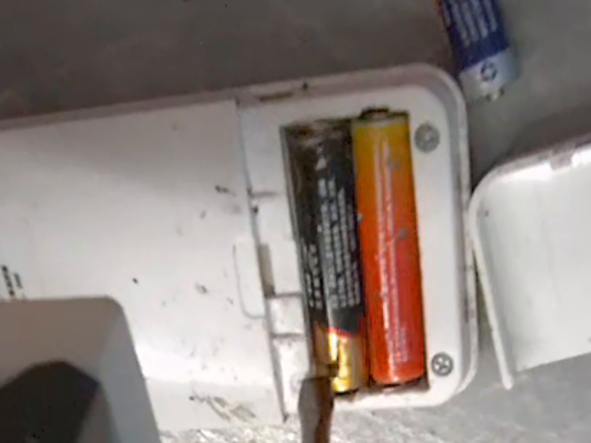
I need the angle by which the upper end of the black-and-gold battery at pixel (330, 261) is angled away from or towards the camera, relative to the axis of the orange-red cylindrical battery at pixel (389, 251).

away by 2 degrees

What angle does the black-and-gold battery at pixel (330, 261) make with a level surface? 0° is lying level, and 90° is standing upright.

0 degrees

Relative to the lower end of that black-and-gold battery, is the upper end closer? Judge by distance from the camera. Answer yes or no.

yes

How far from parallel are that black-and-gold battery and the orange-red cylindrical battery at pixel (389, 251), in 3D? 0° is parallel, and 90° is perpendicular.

2 degrees

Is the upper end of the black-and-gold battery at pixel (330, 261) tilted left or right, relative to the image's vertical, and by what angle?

left by 6 degrees

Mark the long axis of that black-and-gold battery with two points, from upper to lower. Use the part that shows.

(314, 120) and (344, 393)

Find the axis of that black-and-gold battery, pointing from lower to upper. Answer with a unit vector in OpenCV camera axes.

x=-0.13, y=-0.98, z=-0.18

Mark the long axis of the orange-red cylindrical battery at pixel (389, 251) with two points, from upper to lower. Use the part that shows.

(380, 108) and (399, 385)

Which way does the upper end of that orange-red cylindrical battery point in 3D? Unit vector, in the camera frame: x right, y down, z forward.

x=-0.12, y=-0.97, z=-0.21

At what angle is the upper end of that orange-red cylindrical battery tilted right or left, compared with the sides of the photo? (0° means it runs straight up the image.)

left by 4 degrees

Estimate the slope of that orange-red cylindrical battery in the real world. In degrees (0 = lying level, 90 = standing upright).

2 degrees

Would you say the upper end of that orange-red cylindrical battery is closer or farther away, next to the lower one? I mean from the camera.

closer

